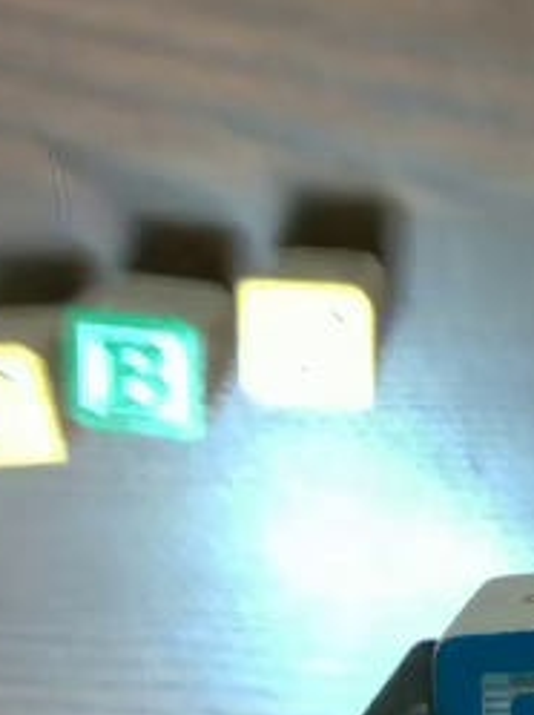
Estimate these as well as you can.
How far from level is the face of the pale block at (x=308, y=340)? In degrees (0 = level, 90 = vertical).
1°
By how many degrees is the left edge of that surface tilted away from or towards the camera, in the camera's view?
10° away from the camera
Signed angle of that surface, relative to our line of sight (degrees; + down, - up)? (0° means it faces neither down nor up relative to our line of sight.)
19
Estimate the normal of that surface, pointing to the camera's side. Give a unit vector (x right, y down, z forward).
(-0.21, 0.33, -0.92)
